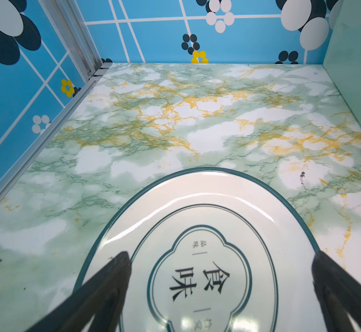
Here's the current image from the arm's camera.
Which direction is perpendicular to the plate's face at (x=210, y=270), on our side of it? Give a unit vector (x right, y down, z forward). x=-0.14, y=-0.58, z=-0.80
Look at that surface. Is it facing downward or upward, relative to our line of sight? up
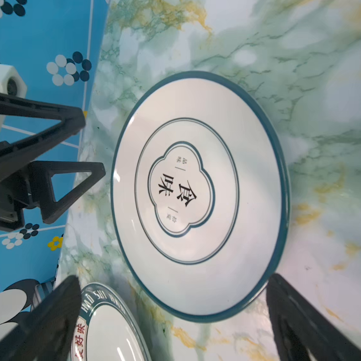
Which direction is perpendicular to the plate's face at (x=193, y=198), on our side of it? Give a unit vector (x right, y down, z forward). x=-0.65, y=0.02, z=-0.76
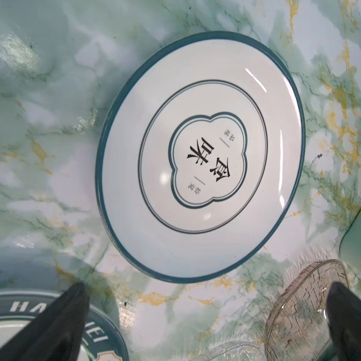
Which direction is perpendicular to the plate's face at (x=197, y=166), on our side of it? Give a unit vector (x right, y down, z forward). x=0.40, y=0.33, z=-0.85
